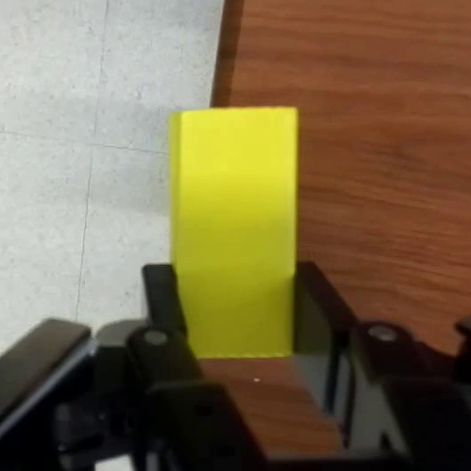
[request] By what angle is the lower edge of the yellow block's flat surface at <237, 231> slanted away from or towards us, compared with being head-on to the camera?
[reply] 9° away.
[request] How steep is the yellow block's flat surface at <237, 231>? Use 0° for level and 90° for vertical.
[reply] 9°.
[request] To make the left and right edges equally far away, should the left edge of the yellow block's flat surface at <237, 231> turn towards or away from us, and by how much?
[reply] Turn it 7° away from us.
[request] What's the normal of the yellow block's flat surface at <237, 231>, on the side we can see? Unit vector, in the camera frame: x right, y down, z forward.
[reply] (0.12, 0.16, -0.98)
